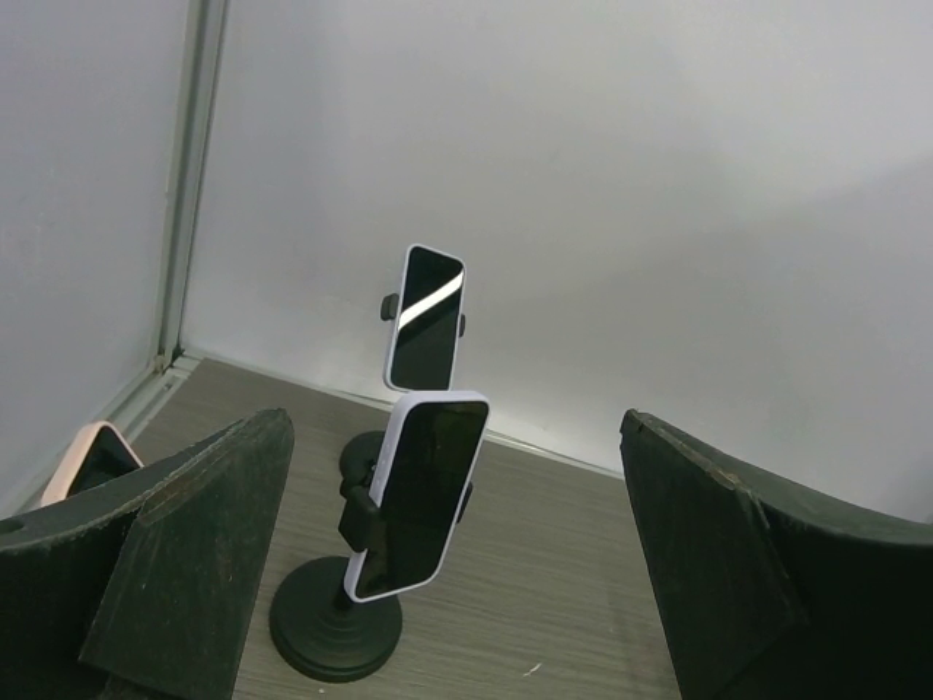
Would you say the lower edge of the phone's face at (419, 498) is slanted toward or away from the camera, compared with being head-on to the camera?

Away from the camera.

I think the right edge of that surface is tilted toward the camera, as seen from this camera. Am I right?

No.

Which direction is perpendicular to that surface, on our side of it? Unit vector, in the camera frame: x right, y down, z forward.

(0.59, 0.38, -0.71)

